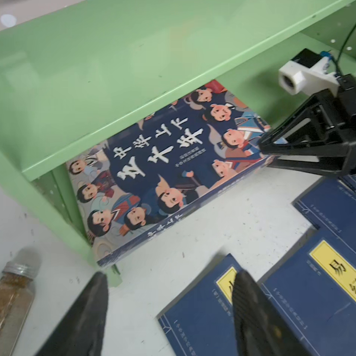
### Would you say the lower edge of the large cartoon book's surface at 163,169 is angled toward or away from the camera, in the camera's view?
Toward the camera.

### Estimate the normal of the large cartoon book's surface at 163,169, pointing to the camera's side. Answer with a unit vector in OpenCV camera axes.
(-0.07, -0.52, -0.85)

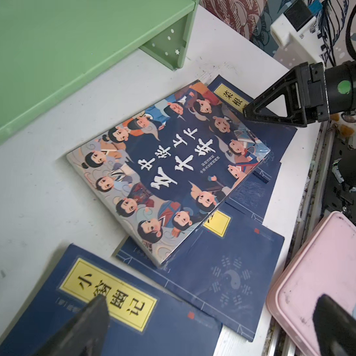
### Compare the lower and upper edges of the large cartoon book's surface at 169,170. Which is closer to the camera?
The lower edge.

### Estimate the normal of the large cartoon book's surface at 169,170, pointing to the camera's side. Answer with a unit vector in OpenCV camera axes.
(0.12, -0.47, -0.87)

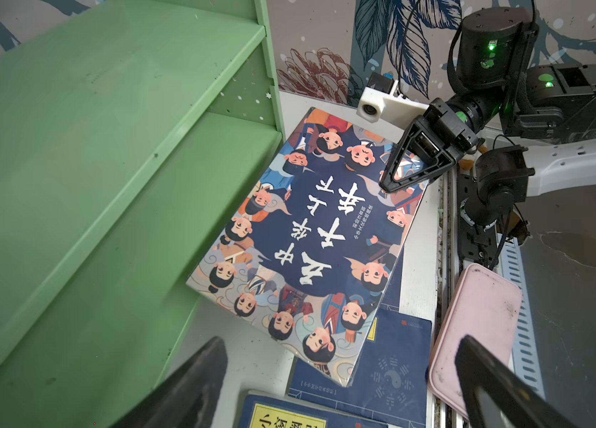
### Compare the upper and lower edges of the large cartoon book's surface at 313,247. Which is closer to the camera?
The lower edge.

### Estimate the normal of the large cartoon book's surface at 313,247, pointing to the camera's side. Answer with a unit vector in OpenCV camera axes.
(-0.12, -0.35, -0.93)

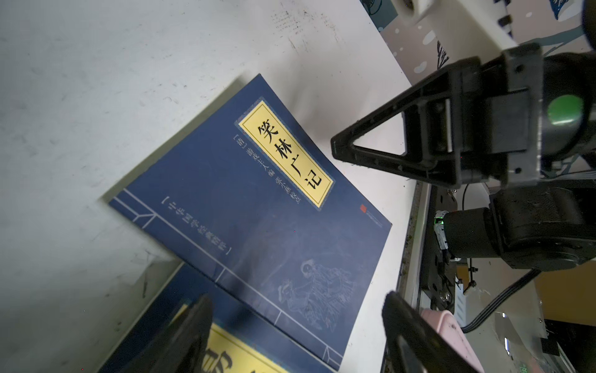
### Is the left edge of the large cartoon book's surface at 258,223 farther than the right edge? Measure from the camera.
Nope.

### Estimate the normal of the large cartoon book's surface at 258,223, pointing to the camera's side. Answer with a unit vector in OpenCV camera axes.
(0.55, -0.21, -0.81)

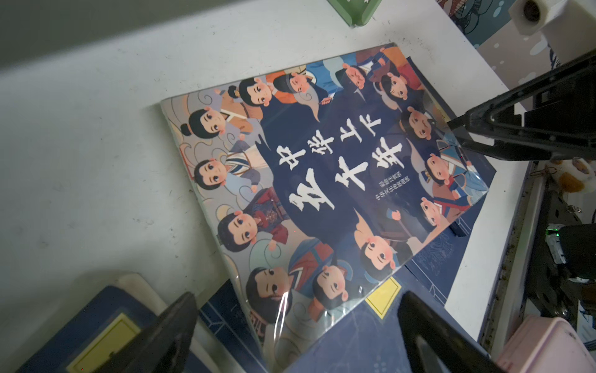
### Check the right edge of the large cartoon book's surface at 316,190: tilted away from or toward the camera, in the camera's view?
Away from the camera.

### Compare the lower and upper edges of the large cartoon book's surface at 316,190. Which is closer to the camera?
The lower edge.

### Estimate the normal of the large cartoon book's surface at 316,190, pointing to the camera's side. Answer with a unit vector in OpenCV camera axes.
(0.27, -0.31, -0.91)

